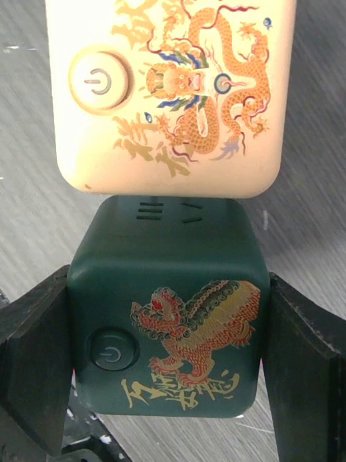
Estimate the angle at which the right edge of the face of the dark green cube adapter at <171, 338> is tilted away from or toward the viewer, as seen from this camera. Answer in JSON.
{"direction": "toward", "degrees": 4}
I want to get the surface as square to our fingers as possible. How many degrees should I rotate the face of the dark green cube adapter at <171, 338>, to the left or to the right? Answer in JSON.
{"turn": "right", "degrees": 3}
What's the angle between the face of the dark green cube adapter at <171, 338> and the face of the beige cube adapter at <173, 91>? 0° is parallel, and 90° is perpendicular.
1 degree
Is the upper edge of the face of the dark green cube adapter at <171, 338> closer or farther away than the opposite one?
closer
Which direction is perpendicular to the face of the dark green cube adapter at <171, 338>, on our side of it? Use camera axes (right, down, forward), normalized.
(-0.05, 0.36, -0.93)
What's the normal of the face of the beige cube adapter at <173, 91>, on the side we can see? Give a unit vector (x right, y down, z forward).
(-0.04, 0.35, -0.94)
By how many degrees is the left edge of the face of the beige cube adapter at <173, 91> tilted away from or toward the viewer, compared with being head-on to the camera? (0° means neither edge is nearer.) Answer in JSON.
{"direction": "away", "degrees": 2}
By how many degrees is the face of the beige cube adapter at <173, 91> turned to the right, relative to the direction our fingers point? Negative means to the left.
-2
